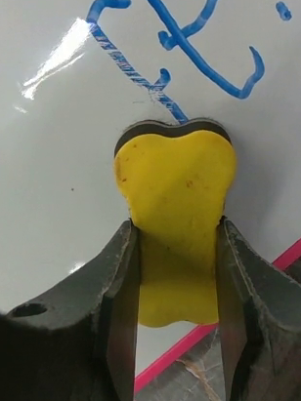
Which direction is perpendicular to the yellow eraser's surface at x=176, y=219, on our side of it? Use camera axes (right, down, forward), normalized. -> (0.00, 0.31, -0.95)
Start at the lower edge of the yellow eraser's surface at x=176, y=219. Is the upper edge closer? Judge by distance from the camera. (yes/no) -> yes
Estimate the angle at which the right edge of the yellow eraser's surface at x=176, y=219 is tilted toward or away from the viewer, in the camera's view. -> away from the viewer by 4°
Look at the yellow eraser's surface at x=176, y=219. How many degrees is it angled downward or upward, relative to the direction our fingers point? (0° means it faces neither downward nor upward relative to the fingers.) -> upward by 35°
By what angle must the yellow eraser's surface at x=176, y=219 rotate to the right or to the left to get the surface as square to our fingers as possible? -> turn it to the left by 5°
